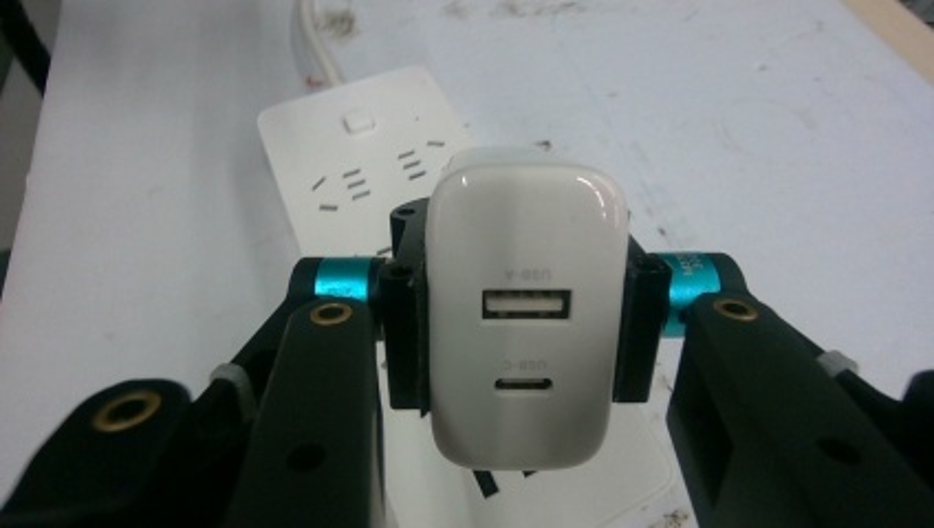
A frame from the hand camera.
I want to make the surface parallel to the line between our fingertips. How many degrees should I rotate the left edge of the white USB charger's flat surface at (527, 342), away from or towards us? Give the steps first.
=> Normal (right, down, forward): (-0.02, 0.24, -0.97)
Line between the fingertips: (1.00, 0.01, 0.01)
Result: Turn it towards us by 2 degrees.
